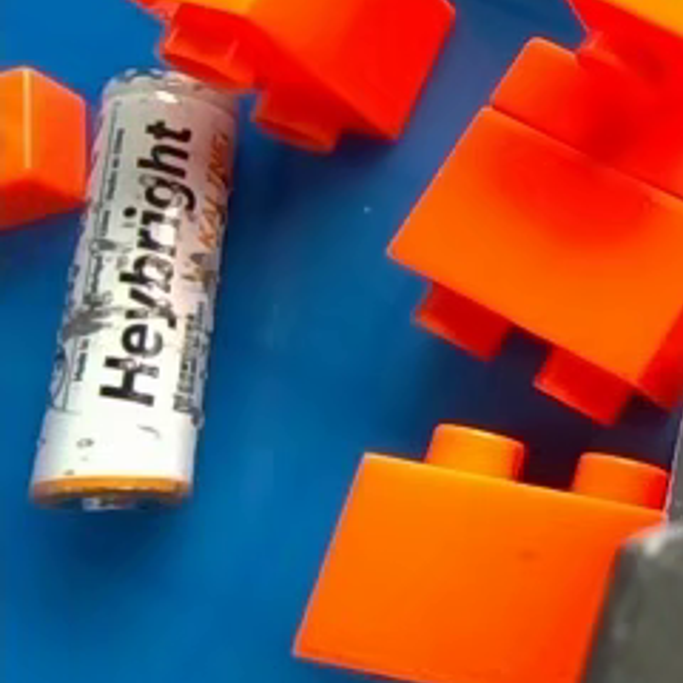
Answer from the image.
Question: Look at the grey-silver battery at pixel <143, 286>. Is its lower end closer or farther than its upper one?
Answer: Closer

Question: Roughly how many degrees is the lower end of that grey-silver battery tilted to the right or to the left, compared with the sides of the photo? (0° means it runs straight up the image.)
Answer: 9 degrees to the left

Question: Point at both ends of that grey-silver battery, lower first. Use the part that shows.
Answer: <107, 507> and <177, 75>

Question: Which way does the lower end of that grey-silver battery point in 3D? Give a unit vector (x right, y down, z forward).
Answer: x=-0.06, y=0.96, z=-0.28

